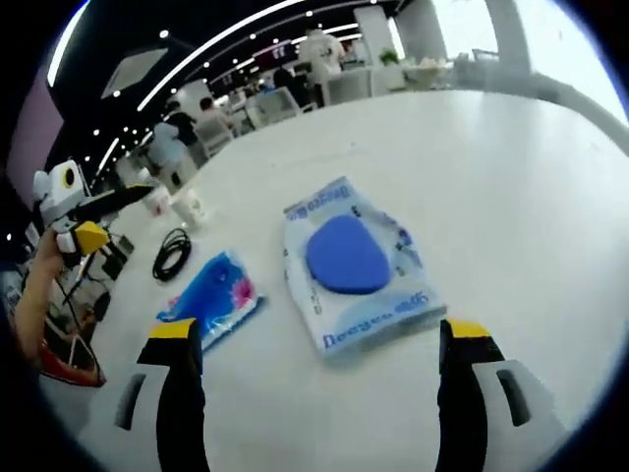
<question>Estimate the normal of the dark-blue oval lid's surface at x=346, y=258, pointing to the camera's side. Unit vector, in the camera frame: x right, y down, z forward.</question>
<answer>x=-0.28, y=-0.69, z=-0.66</answer>
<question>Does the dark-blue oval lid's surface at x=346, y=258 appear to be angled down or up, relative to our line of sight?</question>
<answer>up</answer>
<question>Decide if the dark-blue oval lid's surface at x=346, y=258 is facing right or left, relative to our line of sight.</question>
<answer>left</answer>
